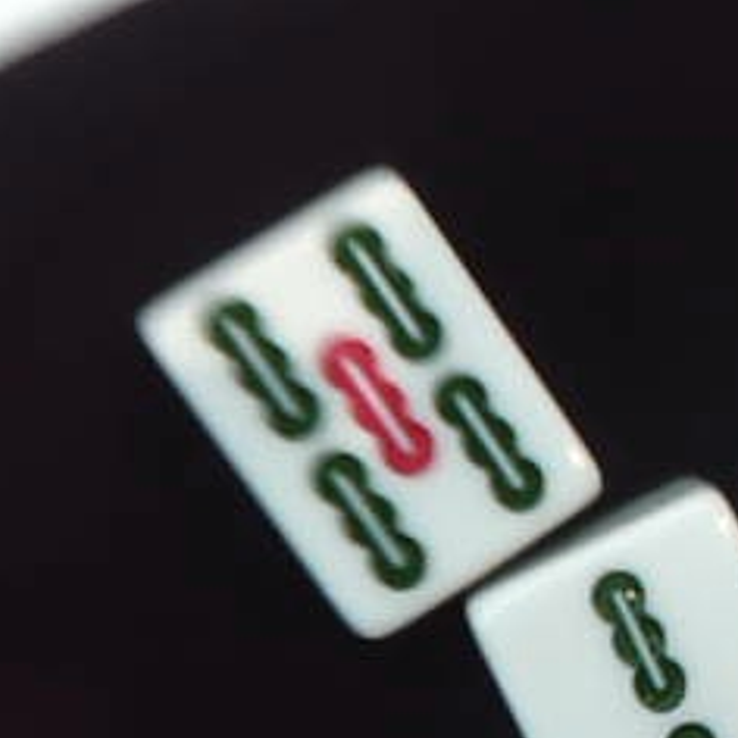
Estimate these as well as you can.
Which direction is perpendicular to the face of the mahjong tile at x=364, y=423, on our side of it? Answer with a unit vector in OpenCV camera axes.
x=-0.07, y=-0.04, z=-1.00
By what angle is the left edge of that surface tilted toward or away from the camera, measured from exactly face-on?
4° away
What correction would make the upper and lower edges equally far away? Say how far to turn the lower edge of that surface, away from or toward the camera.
0°
